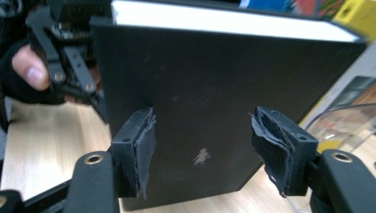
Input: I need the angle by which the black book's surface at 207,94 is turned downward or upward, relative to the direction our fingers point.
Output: 26 deg down.
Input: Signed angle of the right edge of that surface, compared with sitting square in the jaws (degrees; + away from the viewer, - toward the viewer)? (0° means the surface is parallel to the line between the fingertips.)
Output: 13
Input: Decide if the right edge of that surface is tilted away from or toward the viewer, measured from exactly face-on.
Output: Away.
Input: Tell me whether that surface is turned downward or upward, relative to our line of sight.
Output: Down.
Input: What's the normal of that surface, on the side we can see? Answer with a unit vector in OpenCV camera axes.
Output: x=0.23, y=0.67, z=-0.70
